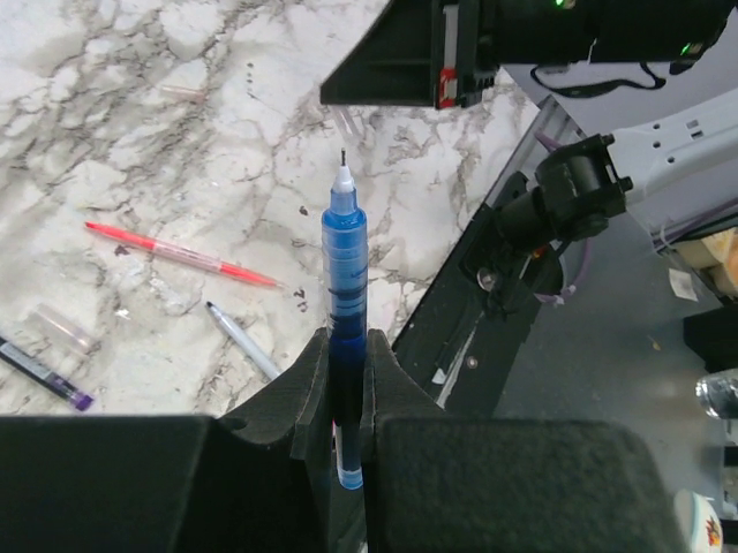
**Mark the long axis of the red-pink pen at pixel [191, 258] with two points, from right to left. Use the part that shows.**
[282, 287] and [85, 224]

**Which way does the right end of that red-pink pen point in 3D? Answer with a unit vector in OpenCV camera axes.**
[0.85, 0.31, 0.42]

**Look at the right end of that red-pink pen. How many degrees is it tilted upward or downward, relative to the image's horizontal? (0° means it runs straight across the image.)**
Down by 18°

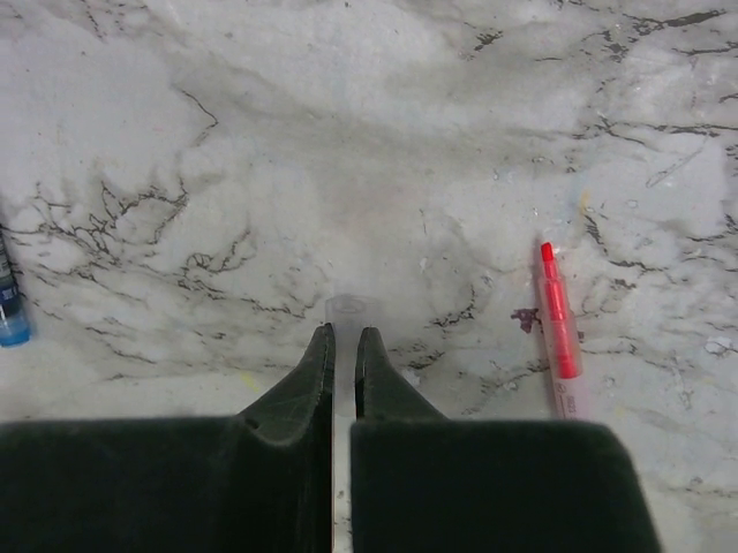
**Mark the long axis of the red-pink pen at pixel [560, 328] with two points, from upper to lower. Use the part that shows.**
[544, 242] and [575, 418]

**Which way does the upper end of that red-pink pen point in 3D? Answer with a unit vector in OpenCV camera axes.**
[-0.26, -0.94, -0.21]

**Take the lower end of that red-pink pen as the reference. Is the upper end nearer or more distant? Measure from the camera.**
Nearer

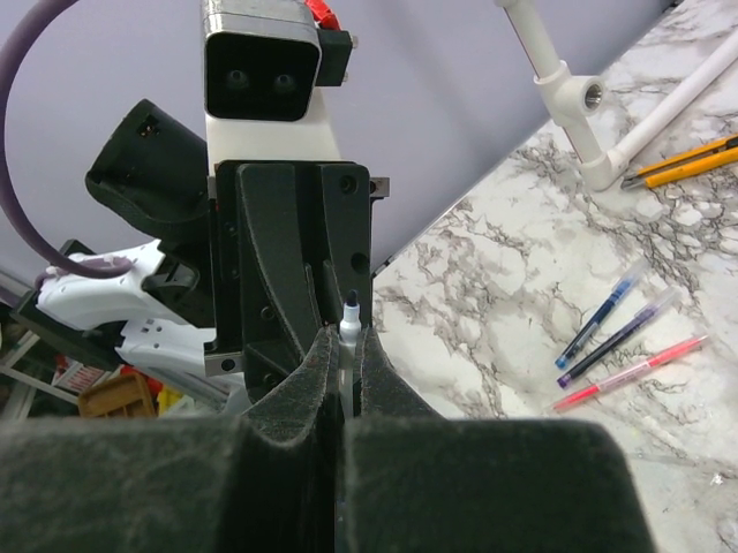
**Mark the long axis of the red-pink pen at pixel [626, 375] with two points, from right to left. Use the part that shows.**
[707, 337] and [554, 409]

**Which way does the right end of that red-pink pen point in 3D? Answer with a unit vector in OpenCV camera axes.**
[0.79, -0.52, -0.33]

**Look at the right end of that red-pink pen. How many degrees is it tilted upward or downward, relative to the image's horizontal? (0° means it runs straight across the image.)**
Up by 25°

